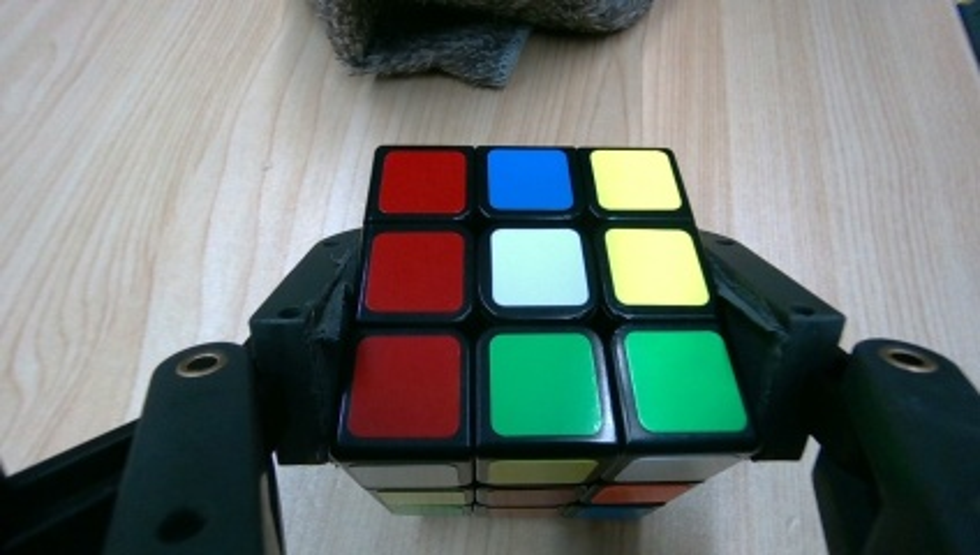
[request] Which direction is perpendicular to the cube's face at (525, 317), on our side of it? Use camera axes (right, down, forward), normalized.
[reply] x=-0.01, y=-0.53, z=-0.85
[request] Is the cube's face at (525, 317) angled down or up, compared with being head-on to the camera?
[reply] up
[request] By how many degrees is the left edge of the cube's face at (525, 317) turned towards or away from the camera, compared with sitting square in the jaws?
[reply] 0°
